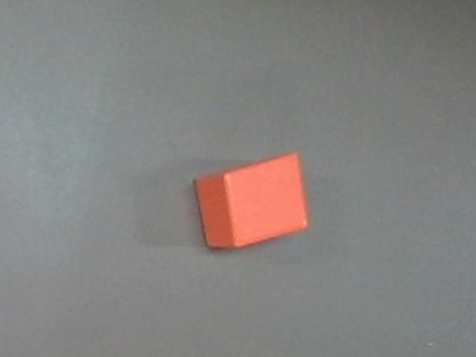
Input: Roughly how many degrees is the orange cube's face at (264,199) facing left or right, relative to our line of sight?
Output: right by 27 degrees
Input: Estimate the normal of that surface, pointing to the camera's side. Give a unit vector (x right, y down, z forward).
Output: x=0.43, y=-0.06, z=-0.90
